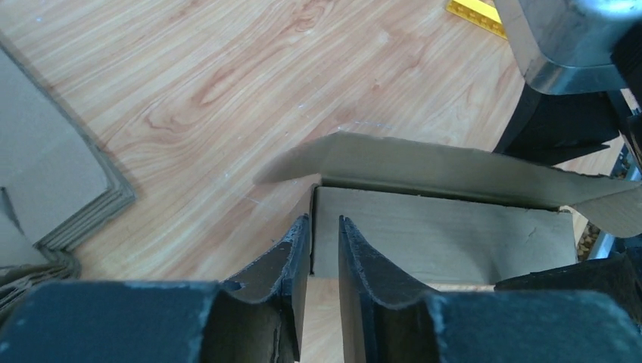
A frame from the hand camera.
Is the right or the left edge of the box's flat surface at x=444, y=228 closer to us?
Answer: The left edge.
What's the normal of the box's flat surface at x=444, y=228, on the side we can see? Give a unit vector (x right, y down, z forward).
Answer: [0.18, -0.21, -0.96]
